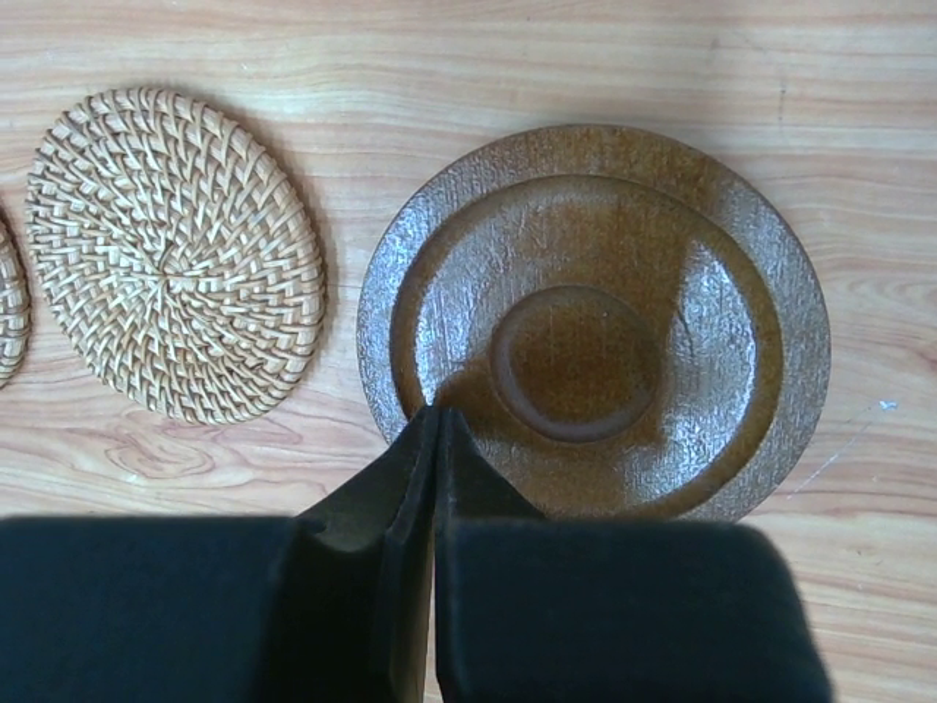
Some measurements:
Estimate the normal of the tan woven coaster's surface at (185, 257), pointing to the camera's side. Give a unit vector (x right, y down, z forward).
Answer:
x=-0.27, y=0.33, z=-0.90
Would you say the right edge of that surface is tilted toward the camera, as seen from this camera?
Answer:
yes
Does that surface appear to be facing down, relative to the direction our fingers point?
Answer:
no
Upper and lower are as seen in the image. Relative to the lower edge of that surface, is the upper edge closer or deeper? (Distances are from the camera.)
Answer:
closer
